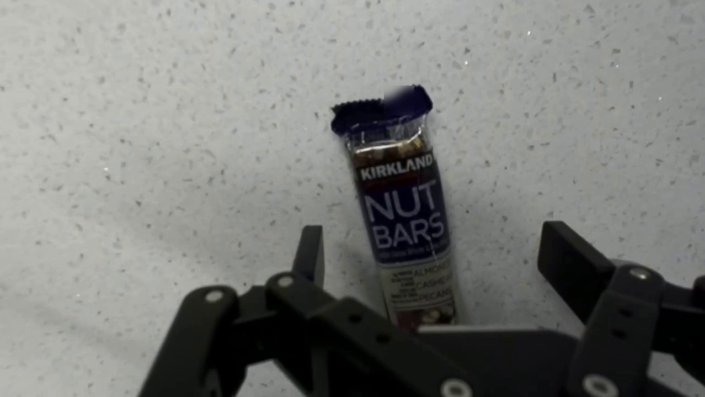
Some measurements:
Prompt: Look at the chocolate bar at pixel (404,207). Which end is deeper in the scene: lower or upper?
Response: lower

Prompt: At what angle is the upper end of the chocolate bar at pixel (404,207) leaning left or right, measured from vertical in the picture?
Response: 13 deg left

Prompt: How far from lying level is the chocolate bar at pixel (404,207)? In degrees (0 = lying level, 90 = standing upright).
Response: 3 deg

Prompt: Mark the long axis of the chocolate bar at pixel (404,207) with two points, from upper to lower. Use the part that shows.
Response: (378,92) and (430,327)

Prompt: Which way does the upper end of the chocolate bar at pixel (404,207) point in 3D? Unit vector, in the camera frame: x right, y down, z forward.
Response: (-0.24, -0.95, -0.20)

